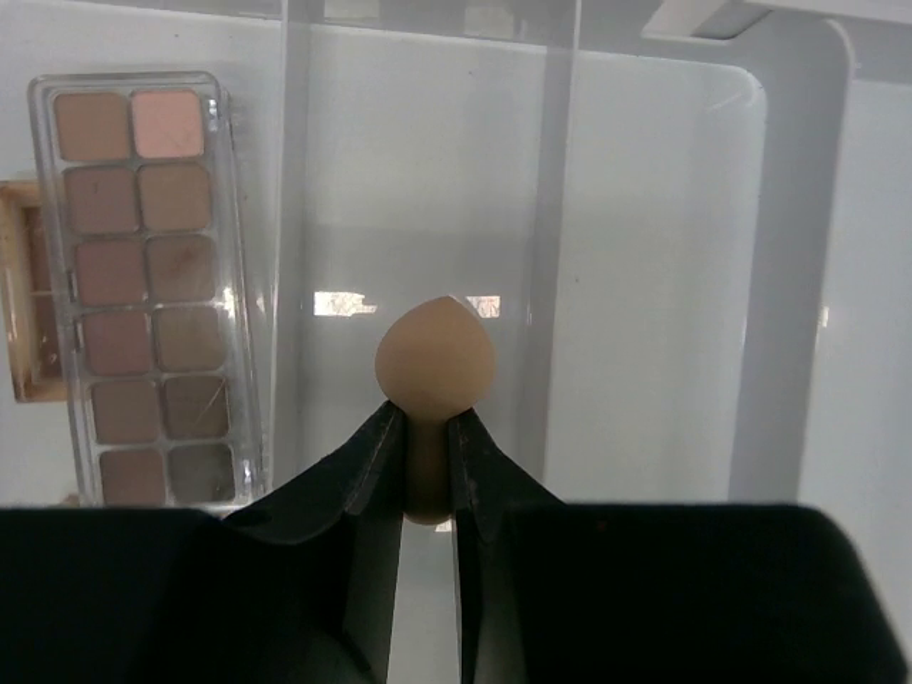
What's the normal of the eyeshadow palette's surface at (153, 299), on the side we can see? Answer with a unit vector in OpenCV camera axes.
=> [0.01, 0.07, -1.00]
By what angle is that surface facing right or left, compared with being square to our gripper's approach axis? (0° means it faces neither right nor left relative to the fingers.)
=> 1 deg right
